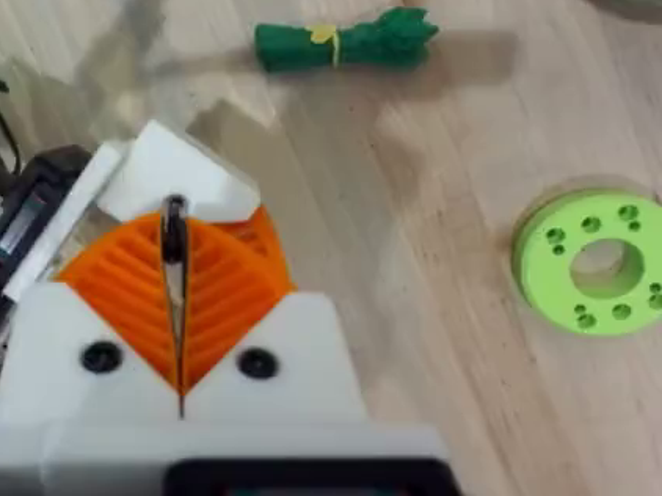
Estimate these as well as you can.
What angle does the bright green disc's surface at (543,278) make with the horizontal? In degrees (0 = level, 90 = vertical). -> 1°.
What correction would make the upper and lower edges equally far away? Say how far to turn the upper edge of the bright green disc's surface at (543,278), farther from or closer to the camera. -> Turn it farther from the camera by 20°.
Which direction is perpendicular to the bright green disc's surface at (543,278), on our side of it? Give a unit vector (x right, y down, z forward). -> [0.04, 0.29, -0.96]
